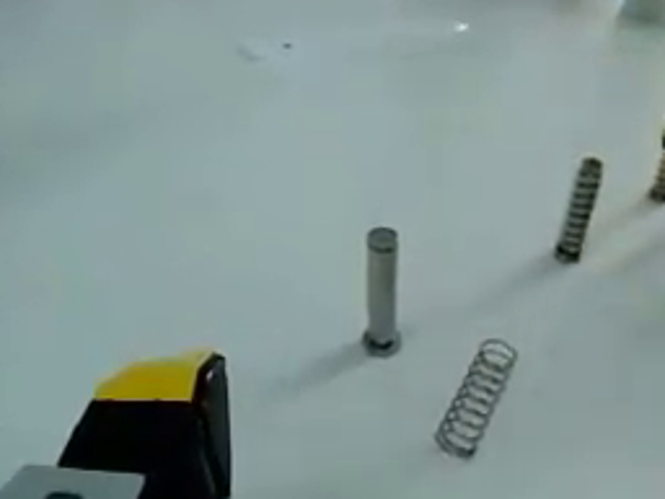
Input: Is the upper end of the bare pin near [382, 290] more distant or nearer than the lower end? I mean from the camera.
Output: Nearer
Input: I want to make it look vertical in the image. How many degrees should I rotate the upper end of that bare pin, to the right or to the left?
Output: Turn it 1° to the left
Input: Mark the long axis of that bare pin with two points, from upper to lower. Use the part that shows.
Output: [383, 228] and [381, 353]
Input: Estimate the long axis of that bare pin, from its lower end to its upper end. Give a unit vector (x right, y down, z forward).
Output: x=-0.02, y=-0.78, z=-0.63
